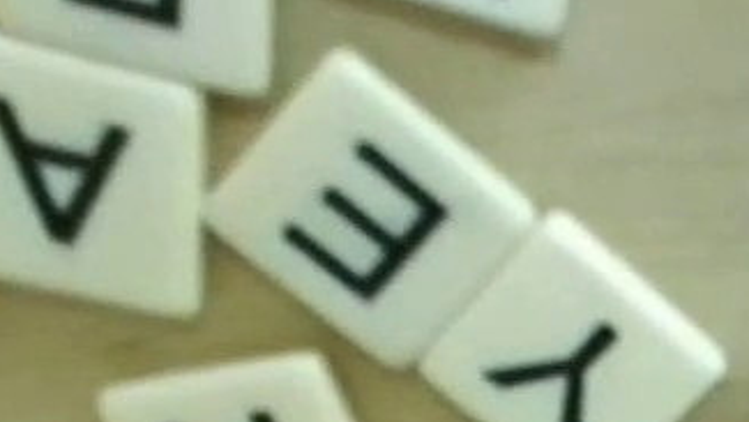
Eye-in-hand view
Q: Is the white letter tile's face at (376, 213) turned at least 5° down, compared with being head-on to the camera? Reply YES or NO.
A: YES
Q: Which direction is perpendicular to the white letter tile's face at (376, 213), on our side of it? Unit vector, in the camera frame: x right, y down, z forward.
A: (-0.23, 0.24, -0.94)
